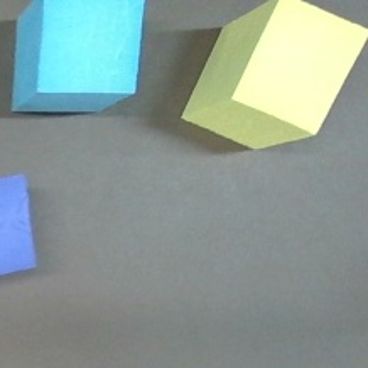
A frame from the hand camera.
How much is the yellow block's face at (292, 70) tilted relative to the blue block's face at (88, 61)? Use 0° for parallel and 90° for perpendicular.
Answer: 1 degree
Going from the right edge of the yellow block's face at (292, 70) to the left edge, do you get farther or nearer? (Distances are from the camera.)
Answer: nearer
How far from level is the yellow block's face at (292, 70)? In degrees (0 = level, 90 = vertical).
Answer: 1 degree
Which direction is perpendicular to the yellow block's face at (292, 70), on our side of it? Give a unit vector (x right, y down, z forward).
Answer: [0.46, -0.06, -0.89]
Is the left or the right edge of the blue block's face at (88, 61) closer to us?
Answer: left
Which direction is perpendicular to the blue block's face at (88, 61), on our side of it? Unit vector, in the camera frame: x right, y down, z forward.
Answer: [0.47, -0.07, -0.88]
